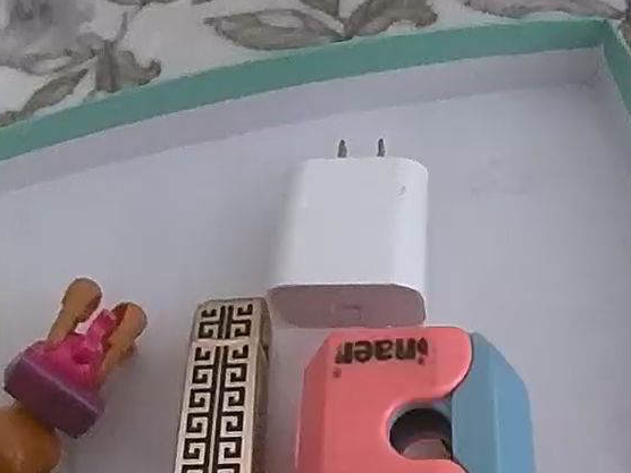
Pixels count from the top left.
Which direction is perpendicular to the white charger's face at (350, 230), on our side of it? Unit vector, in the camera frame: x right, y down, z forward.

x=-0.18, y=-0.52, z=-0.83

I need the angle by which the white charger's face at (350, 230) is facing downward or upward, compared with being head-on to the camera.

32 degrees up

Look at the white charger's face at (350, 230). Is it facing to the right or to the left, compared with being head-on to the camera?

Left

